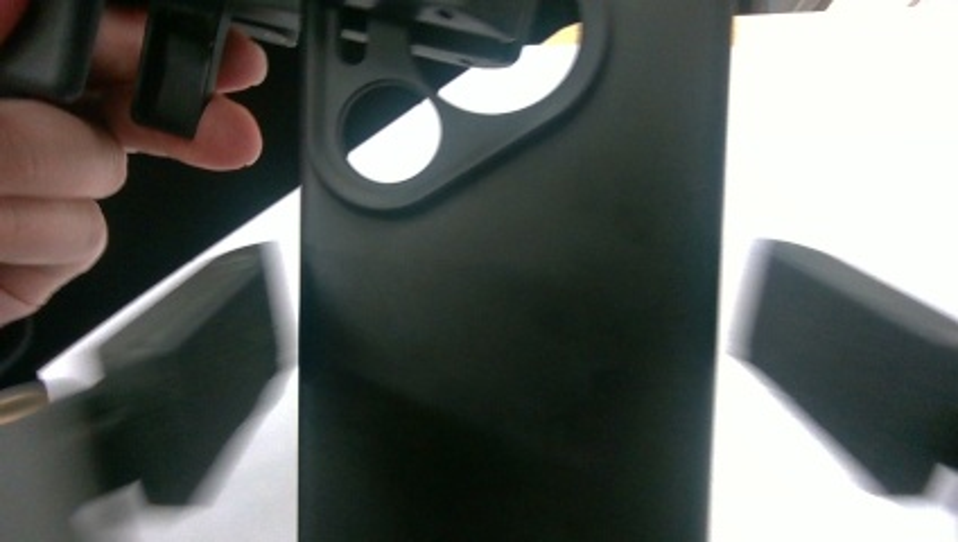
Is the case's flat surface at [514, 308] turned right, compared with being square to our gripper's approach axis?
no
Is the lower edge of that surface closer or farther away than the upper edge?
farther away
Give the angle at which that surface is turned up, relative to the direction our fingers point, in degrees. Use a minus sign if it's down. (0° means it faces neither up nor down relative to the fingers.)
13
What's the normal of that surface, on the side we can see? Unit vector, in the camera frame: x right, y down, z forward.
x=-0.19, y=0.09, z=-0.98
